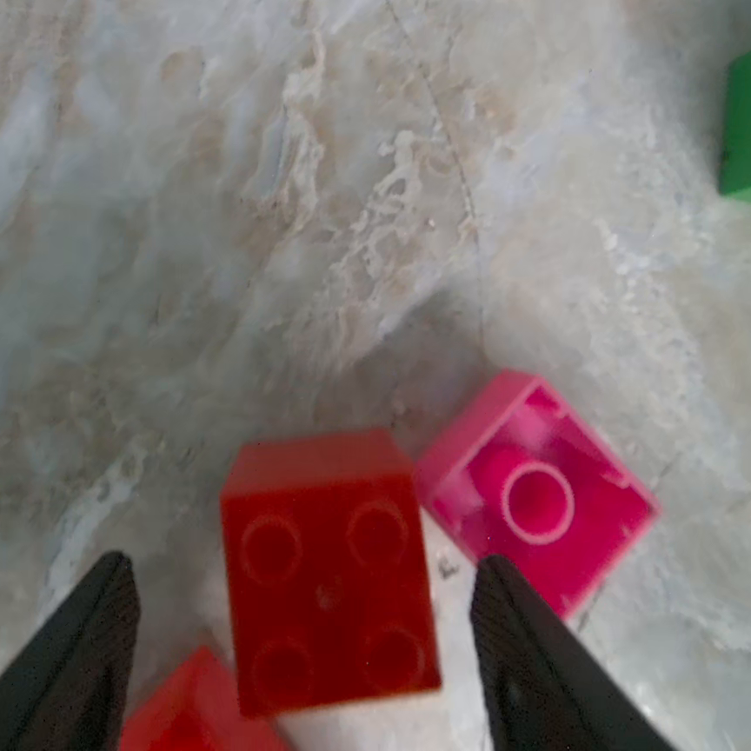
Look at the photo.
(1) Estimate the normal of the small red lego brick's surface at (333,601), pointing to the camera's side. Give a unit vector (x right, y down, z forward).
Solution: [0.11, 0.05, -0.99]
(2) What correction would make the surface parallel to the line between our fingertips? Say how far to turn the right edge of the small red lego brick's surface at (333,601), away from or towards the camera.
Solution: Turn it away from the camera by 1 deg.
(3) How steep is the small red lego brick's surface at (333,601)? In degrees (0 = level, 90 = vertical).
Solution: 2 deg.
